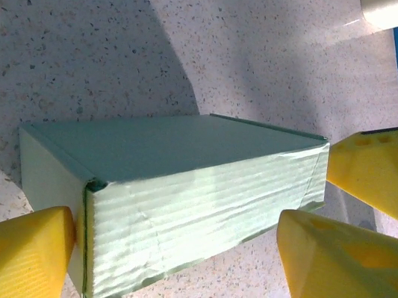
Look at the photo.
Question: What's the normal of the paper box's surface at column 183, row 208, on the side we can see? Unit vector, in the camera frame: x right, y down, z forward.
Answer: (0.66, 0.21, -0.72)

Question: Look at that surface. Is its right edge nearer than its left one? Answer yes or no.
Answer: no

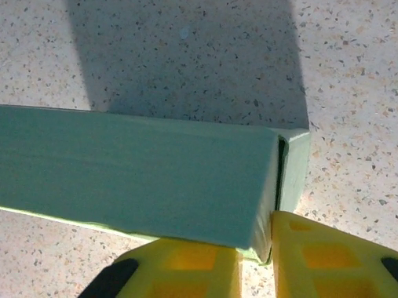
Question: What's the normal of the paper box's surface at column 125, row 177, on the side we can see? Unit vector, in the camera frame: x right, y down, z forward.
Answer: (-0.24, -0.64, -0.73)

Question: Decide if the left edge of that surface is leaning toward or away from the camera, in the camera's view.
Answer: away

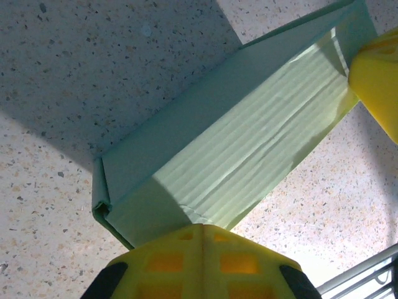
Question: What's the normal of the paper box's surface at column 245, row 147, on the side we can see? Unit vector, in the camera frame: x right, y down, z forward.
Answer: (0.37, 0.08, -0.93)

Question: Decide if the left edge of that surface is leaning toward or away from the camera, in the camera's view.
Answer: toward

